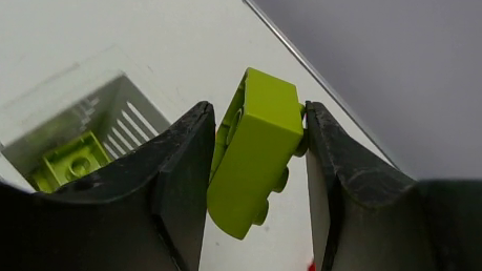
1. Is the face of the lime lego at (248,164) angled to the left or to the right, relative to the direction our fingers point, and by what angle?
0 degrees
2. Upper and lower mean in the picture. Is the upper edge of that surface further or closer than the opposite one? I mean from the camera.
Closer
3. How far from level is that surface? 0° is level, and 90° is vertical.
63 degrees
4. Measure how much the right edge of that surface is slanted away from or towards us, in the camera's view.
Towards by 4 degrees
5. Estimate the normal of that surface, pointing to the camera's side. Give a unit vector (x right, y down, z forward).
(-0.08, 0.51, -0.86)
